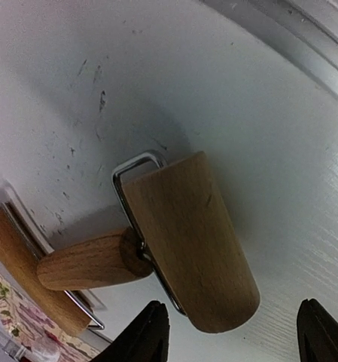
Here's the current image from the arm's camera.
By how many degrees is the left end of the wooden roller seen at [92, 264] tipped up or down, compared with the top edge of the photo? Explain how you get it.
Ends: left [38, 279]; right [146, 248]
Result: 16 degrees down
